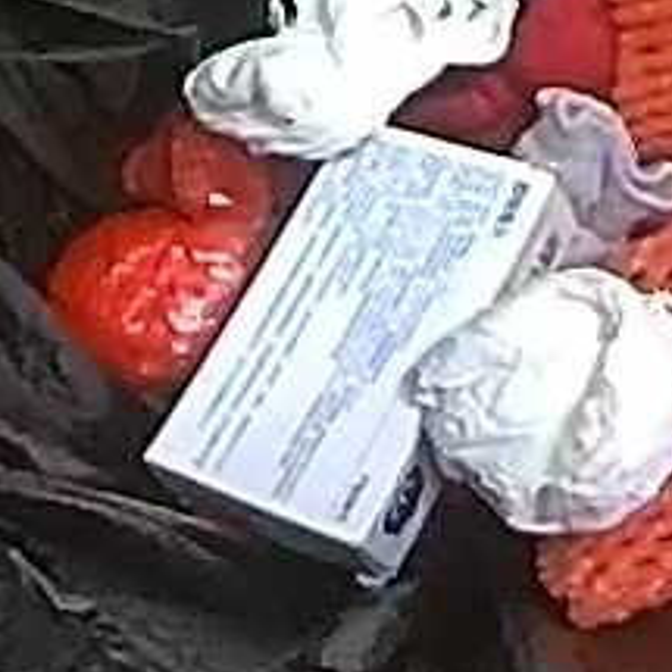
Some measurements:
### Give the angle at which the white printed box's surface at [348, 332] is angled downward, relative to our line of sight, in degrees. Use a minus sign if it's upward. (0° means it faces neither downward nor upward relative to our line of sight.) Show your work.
Normal (right, down, forward): (-0.18, -0.34, -0.92)
Result: -20

